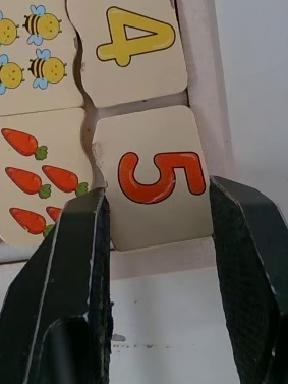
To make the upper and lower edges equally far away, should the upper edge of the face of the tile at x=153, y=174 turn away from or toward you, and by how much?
Turn it toward me by 7 deg.
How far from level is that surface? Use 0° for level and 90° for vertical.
12 deg.
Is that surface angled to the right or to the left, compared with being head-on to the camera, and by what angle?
Right by 2 deg.
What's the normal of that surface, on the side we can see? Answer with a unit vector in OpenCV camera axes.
[0.02, -0.07, -1.00]
